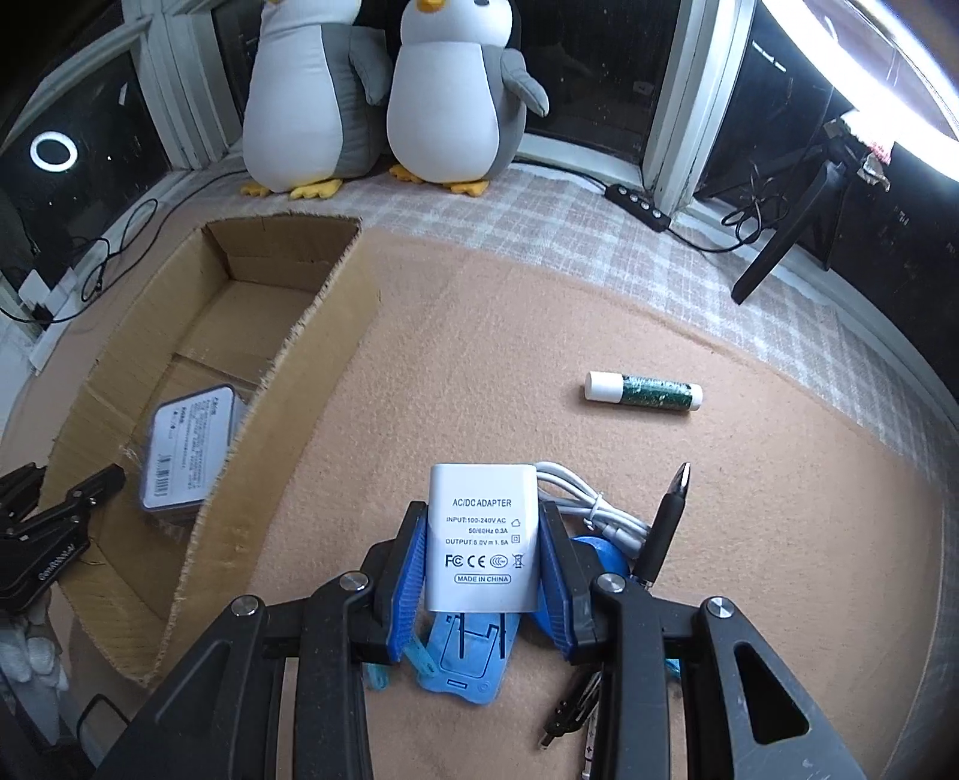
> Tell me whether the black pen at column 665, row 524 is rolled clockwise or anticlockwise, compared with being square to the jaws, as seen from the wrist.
Clockwise
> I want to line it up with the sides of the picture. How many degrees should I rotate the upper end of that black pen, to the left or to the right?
Turn it to the left by 21 deg
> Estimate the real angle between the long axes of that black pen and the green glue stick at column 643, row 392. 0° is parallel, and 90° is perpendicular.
70 deg
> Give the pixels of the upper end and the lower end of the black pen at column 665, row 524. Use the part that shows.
column 687, row 462 and column 639, row 584
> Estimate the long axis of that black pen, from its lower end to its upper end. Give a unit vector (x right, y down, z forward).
[0.43, -0.87, 0.25]
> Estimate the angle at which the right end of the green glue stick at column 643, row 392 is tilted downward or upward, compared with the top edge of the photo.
Downward by 7 deg
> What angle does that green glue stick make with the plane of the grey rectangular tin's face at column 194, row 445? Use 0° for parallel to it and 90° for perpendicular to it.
0 deg
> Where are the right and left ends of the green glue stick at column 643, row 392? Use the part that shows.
column 702, row 400 and column 584, row 385
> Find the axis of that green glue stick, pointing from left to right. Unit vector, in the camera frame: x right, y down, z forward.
[0.99, 0.09, -0.05]
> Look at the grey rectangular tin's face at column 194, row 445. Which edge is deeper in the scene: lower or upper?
The upper edge
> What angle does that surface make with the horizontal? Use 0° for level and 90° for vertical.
3 deg
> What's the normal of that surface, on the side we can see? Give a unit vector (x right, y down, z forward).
[0.01, -0.55, -0.84]
